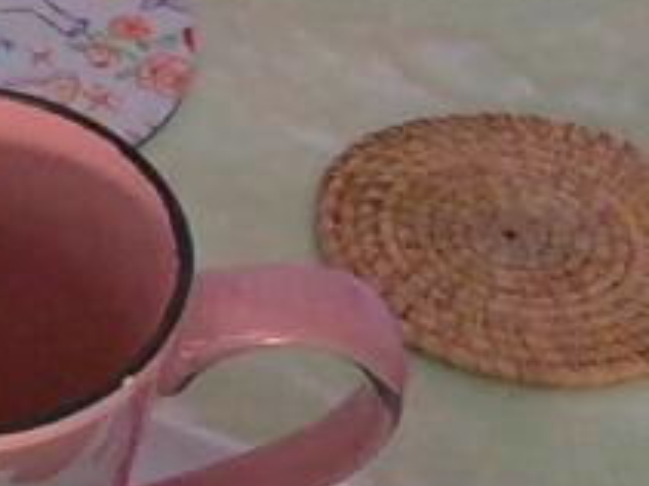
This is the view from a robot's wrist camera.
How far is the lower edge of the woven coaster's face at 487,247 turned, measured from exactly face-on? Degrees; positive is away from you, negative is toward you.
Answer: -46
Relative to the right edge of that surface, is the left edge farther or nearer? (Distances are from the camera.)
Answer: nearer
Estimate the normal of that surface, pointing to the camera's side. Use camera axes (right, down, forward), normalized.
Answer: (0.26, -0.69, -0.67)
